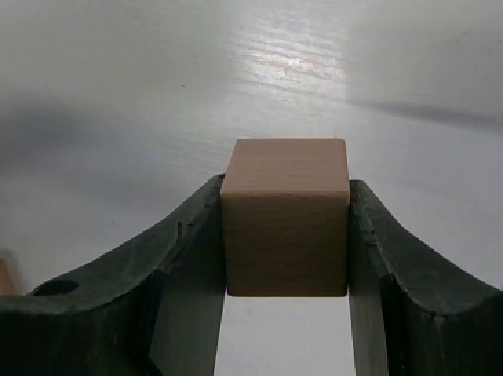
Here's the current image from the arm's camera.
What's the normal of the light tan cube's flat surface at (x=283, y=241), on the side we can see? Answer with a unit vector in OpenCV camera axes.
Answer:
[-0.11, 0.50, -0.86]
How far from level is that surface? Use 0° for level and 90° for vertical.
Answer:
16°
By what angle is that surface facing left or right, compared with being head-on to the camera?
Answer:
left by 4°
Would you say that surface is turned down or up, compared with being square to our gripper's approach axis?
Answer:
up
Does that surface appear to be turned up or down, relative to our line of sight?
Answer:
down
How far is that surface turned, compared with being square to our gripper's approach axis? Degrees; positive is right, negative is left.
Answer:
0
